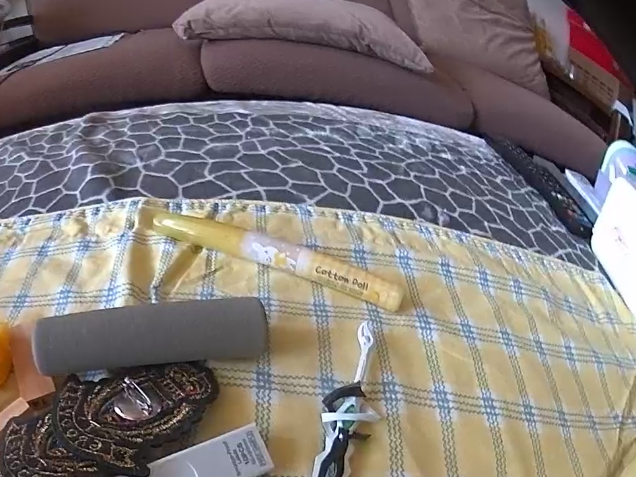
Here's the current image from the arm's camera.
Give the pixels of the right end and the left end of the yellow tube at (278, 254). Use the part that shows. (402, 303) and (148, 219)
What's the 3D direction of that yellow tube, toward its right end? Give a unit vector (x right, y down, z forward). (0.95, 0.29, -0.12)
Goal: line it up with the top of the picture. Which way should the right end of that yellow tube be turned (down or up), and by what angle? turn it up by 18 degrees
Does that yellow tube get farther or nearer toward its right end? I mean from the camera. nearer
